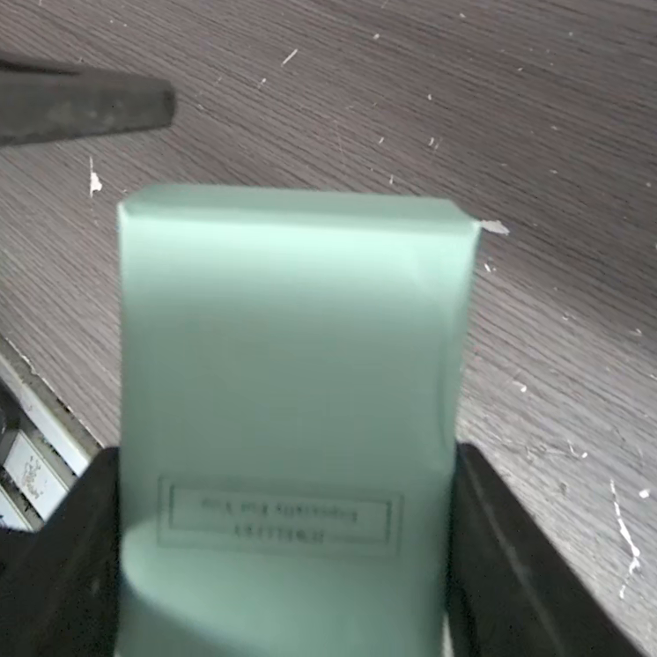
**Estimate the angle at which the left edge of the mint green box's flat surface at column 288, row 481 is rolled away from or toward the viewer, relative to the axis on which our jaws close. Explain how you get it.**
Normal (right, down, forward): x=-0.03, y=0.33, z=-0.94
Line between the fingertips: x=1.00, y=0.00, z=0.04
Result: Away from the viewer by 4 deg.

